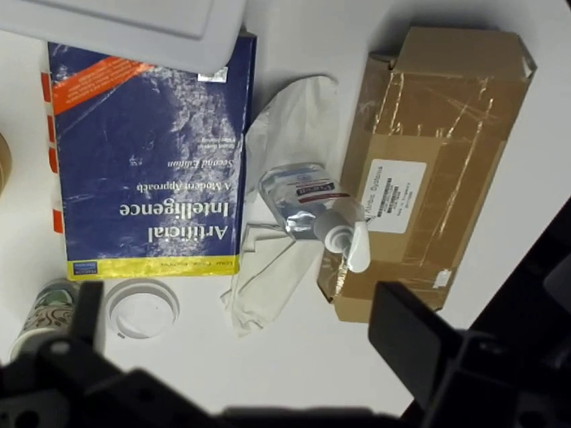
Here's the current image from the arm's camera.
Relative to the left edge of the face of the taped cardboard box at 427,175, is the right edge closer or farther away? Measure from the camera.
Farther away
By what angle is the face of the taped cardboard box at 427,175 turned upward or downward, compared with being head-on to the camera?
23° down
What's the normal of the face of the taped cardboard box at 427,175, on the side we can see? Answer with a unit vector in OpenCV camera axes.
x=0.15, y=0.42, z=-0.90
